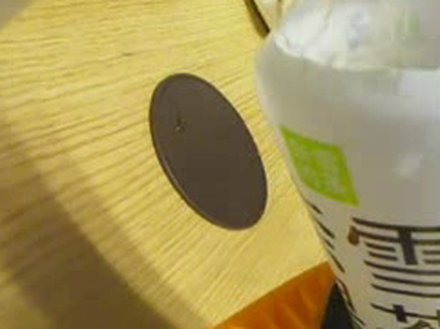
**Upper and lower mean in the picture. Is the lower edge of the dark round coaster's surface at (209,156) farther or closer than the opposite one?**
Closer

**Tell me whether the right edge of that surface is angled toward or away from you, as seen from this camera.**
Away

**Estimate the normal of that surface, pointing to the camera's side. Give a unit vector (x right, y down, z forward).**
(0.75, -0.36, -0.56)

